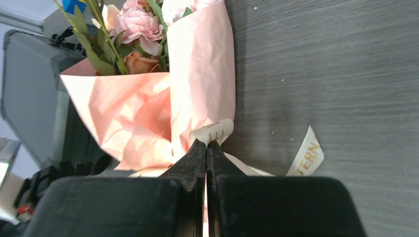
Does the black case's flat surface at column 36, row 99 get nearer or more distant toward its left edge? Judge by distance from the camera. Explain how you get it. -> Normal (right, down, forward): (-0.57, -0.01, -0.82)
Result: More distant.
